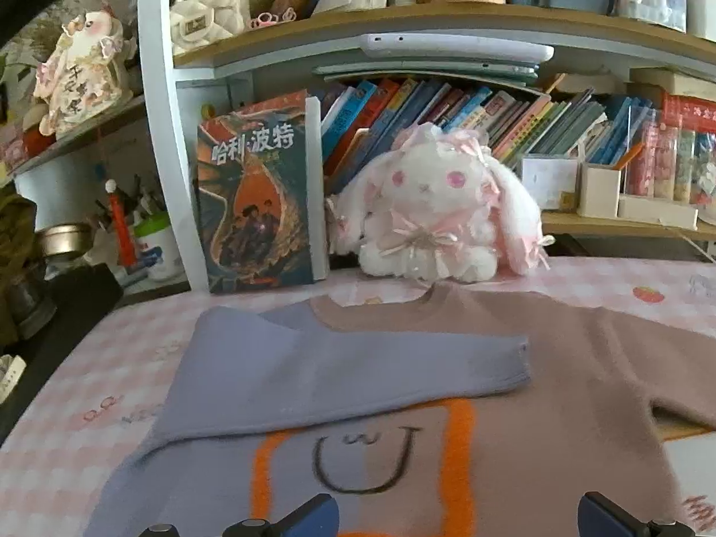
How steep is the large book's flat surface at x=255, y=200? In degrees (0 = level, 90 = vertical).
74°
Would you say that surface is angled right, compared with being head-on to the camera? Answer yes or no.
no
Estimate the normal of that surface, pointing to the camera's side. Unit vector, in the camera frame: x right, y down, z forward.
x=-0.38, y=0.15, z=-0.91
